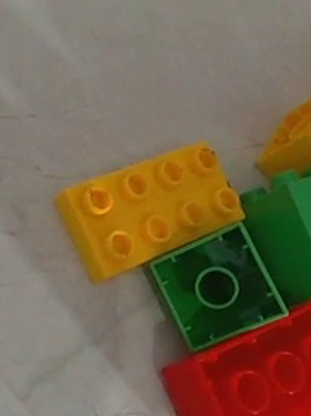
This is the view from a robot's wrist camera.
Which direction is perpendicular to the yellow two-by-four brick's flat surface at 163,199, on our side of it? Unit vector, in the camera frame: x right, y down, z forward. x=0.48, y=-0.35, z=-0.81
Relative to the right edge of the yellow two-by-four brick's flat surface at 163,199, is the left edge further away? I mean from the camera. no
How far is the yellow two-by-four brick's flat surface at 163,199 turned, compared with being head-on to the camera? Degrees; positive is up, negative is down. 24
